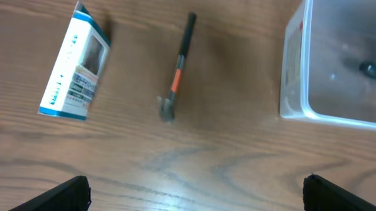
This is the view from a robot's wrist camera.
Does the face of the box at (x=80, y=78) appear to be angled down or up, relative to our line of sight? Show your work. Normal (right, down, forward): x=0.97, y=0.24, z=-0.01
Result: Down
